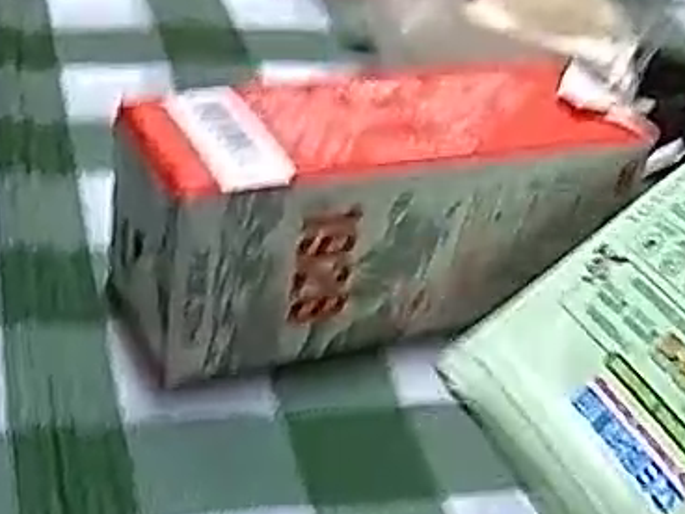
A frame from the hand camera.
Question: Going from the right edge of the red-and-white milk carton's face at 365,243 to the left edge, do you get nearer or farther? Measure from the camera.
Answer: nearer

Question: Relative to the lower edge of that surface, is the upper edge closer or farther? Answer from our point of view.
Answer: closer

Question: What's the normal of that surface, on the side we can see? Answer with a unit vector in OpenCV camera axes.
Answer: [0.46, 0.55, -0.70]

